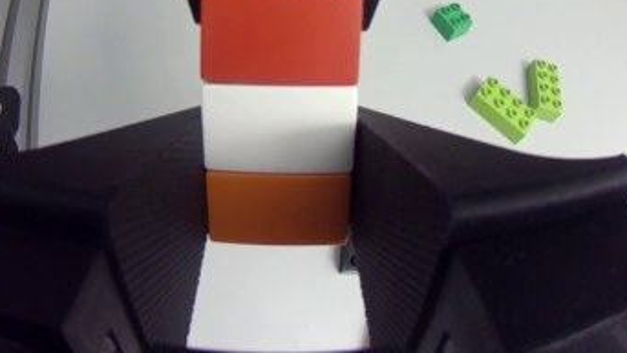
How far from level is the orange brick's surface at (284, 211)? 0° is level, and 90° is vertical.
51 degrees
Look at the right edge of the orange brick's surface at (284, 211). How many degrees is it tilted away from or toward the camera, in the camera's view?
away from the camera by 1 degree
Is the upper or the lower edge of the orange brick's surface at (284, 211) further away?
the lower edge
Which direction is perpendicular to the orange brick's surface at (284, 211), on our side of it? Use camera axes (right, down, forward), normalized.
[0.07, 0.49, -0.87]
